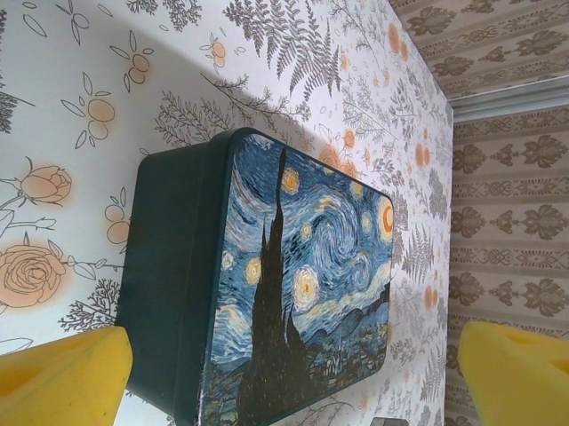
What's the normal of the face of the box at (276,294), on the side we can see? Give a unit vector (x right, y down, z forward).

[0.78, -0.01, -0.63]

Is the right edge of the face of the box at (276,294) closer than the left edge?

No

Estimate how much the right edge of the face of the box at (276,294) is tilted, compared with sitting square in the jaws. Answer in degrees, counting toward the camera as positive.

-52

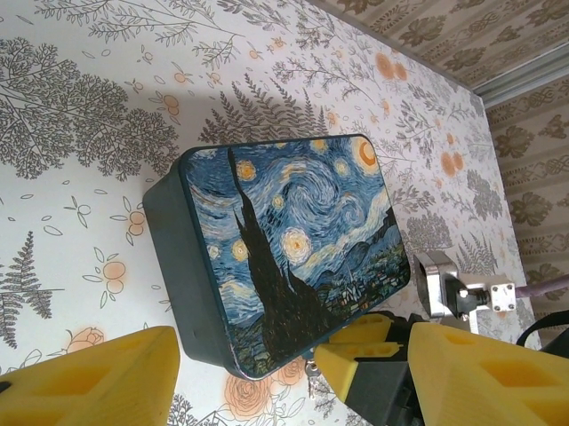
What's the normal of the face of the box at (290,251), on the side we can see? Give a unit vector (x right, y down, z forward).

[0.61, -0.21, -0.77]

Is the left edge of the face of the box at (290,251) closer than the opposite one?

Yes

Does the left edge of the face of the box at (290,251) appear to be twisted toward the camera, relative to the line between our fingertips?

Yes

